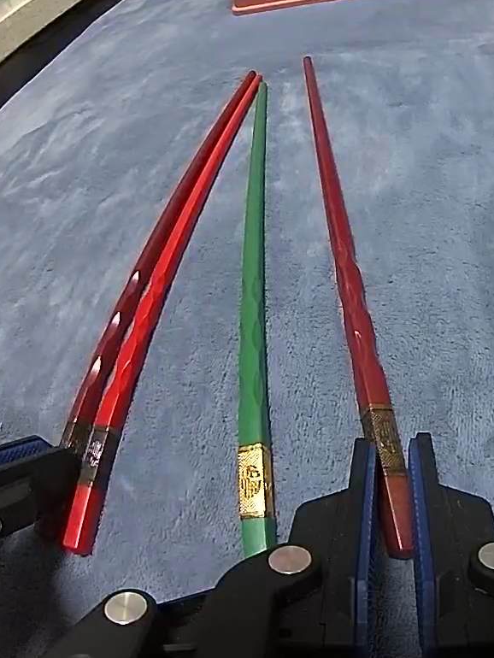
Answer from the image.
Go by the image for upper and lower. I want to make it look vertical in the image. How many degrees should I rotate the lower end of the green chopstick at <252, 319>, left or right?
0 degrees.

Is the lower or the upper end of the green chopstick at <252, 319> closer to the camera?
Lower.

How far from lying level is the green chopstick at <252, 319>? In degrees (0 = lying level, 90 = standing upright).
1 degree.

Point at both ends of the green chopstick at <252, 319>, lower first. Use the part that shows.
<261, 557> and <263, 81>

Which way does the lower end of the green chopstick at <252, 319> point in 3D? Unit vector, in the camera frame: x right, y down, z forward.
x=-0.01, y=0.79, z=-0.62

